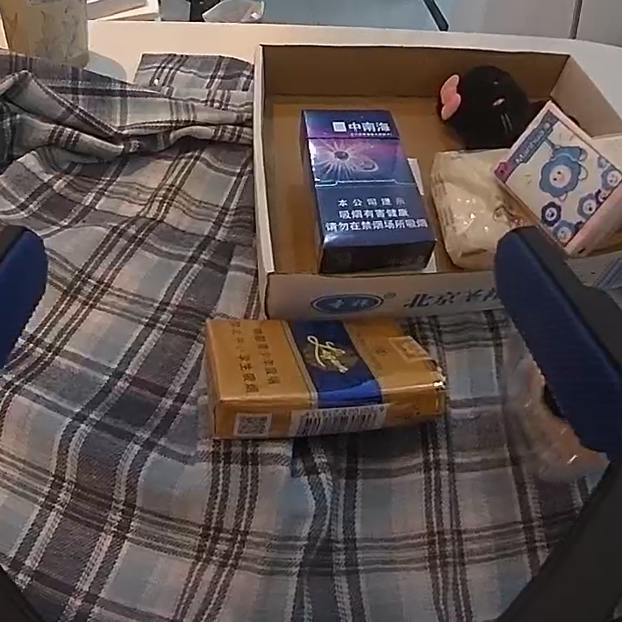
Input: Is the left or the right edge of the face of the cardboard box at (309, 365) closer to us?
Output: The left edge
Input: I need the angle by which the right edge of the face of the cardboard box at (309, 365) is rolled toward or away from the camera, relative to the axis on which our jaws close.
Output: Away from the camera by 8°
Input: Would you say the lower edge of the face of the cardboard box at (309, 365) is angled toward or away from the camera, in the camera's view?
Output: Toward the camera
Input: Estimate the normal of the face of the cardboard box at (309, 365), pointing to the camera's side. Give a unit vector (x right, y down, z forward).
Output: [0.17, -0.85, -0.50]
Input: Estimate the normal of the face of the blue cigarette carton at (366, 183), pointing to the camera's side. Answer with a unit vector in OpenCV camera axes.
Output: [0.10, -0.54, -0.83]
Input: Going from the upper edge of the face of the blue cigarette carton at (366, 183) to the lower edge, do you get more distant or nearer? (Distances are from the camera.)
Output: Nearer
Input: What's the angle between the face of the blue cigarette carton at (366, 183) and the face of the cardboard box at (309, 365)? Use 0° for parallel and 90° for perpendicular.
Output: 27°
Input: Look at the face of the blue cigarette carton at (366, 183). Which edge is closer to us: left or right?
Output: The left edge
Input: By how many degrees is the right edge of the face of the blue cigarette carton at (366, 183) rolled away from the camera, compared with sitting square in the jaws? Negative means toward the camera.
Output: 2
